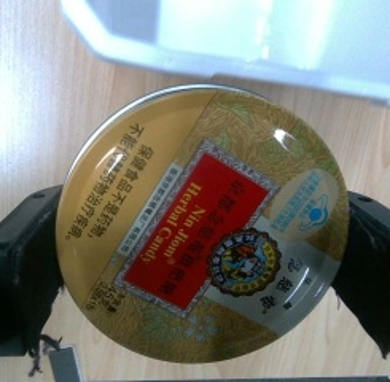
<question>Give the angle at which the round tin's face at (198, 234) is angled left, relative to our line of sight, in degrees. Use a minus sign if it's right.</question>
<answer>-9</answer>
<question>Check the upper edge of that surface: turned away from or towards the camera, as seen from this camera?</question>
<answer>Towards the camera</answer>
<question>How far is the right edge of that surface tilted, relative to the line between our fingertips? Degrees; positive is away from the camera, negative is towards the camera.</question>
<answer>2</answer>
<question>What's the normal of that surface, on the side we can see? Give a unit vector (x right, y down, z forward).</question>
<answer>(0.14, 0.27, -0.95)</answer>
